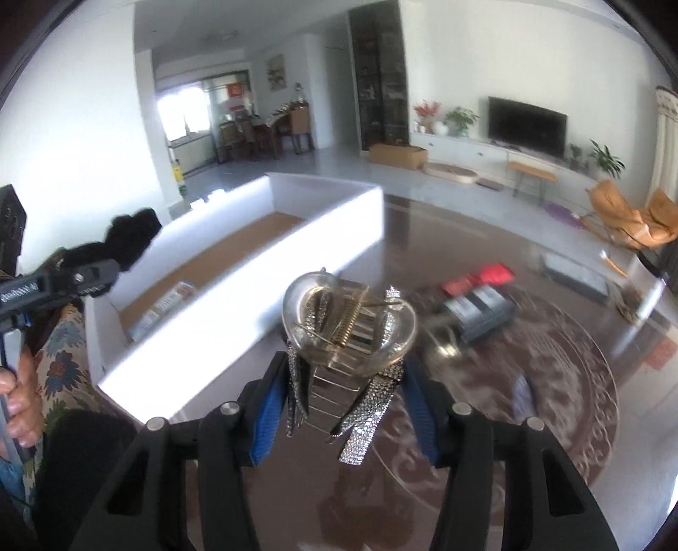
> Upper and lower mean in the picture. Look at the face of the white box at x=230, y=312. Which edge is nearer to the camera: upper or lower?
Upper
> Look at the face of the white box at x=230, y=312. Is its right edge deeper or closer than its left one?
Deeper
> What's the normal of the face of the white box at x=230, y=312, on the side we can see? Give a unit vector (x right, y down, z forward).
(0.78, 0.31, -0.54)
